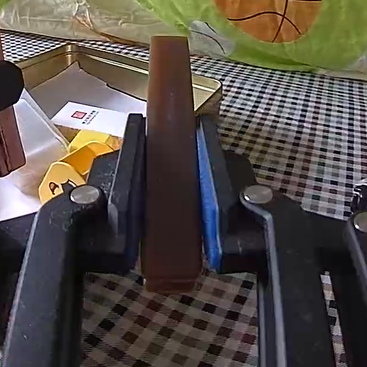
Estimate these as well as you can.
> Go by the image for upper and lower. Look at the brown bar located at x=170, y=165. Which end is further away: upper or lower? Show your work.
Ends: upper x=166, y=36; lower x=174, y=292
Axis, lower to upper (right, down, forward): (-0.05, -0.89, 0.46)
Result: upper
